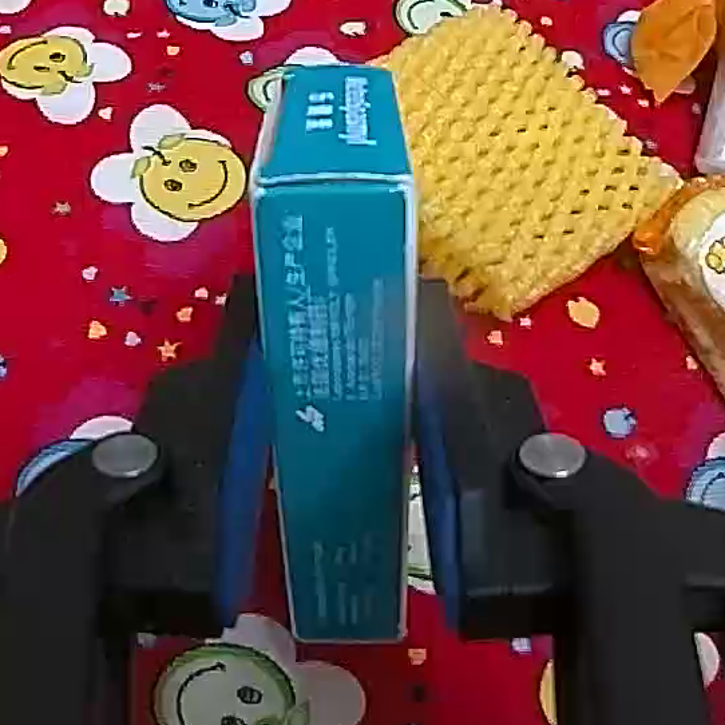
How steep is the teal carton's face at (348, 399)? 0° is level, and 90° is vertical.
61 deg
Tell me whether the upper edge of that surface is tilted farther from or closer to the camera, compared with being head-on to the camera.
Closer
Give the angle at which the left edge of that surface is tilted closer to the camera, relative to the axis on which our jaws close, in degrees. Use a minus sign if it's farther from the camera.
-1
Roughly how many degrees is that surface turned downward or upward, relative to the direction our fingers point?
Down by 1 deg
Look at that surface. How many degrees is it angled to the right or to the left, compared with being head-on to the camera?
Left by 1 deg
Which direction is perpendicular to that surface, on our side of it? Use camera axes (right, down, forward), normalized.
x=0.00, y=0.57, z=-0.82
